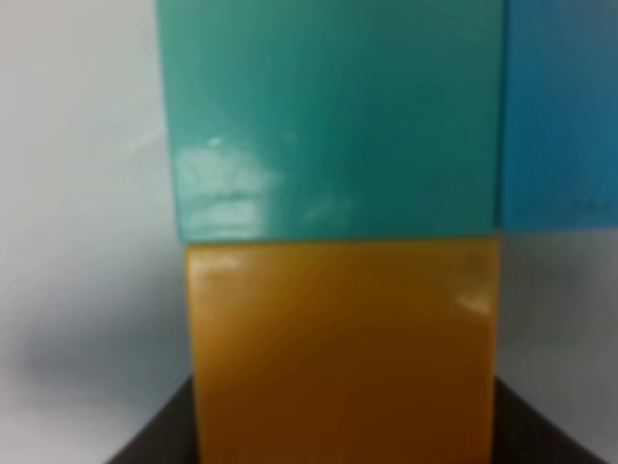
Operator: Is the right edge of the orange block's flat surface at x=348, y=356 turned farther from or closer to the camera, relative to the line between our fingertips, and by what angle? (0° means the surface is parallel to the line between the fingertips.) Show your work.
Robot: Normal (right, down, forward): [-0.02, 0.20, -0.98]
Line between the fingertips: [1.00, 0.01, 0.03]
Result: Closer by 3°
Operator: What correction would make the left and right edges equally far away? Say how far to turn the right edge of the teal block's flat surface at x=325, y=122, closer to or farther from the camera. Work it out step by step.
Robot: Normal (right, down, forward): [-0.04, 0.21, -0.98]
Result: 0°
